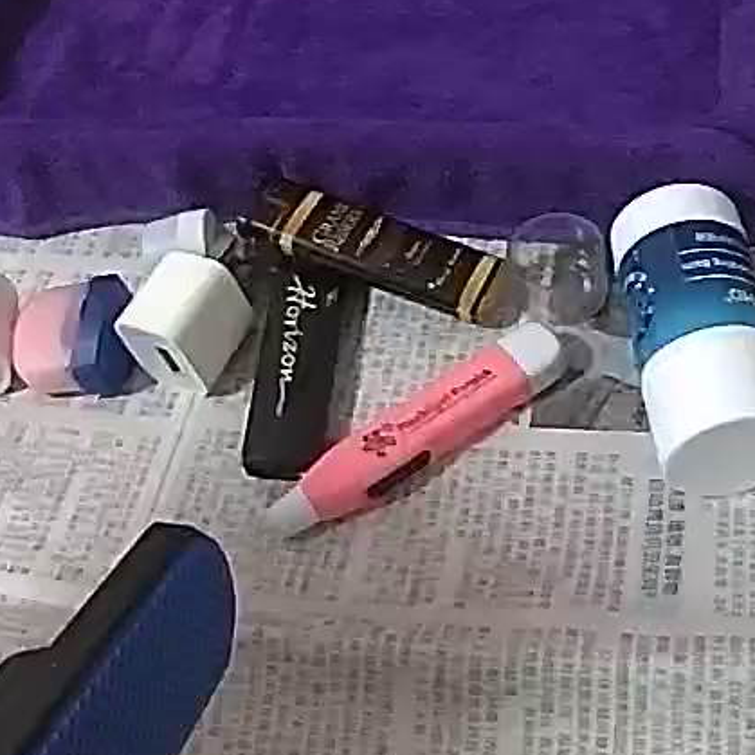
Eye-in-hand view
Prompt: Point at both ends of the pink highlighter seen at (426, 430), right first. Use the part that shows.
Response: (576, 332) and (277, 527)

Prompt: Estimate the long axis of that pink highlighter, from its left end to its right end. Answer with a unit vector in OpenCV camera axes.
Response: (0.84, -0.53, 0.13)

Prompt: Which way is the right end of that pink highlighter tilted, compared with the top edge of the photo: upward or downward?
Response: up

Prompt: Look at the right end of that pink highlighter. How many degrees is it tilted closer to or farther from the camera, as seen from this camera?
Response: 9 deg farther

